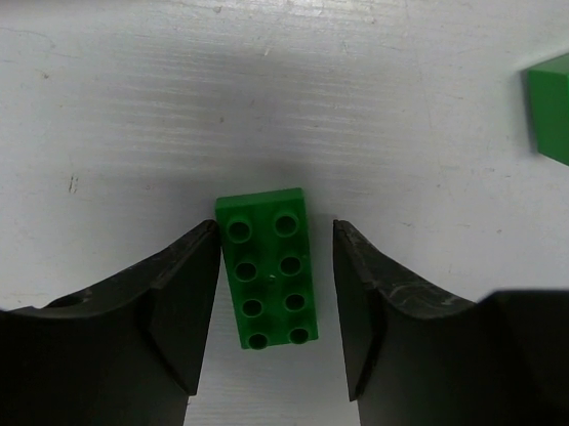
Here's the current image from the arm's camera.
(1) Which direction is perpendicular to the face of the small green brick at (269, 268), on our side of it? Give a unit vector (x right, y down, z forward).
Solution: x=0.07, y=0.38, z=-0.92
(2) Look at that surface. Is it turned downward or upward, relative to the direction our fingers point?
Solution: Upward.
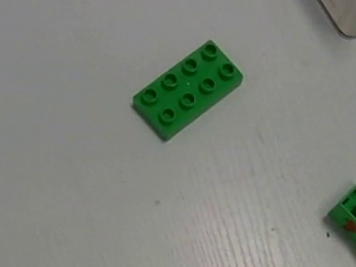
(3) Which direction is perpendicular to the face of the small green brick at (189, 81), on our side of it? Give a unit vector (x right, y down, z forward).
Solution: x=0.04, y=-0.44, z=-0.89
